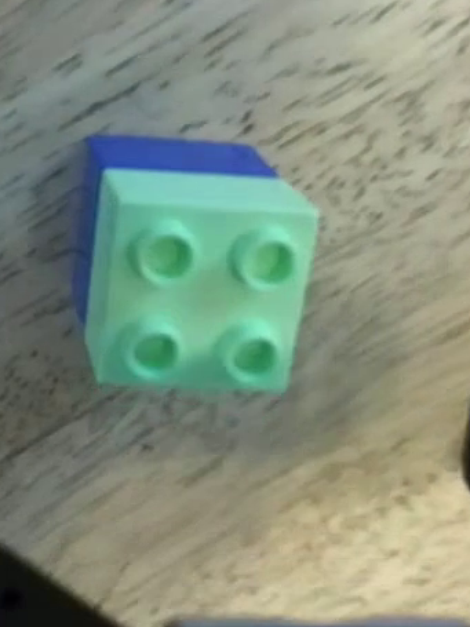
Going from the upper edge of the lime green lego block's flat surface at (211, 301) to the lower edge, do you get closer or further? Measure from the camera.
Further
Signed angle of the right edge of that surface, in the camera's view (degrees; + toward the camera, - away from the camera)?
-11
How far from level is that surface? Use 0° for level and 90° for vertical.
4 degrees
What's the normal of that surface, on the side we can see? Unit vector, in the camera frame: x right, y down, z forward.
[0.19, 0.41, -0.89]
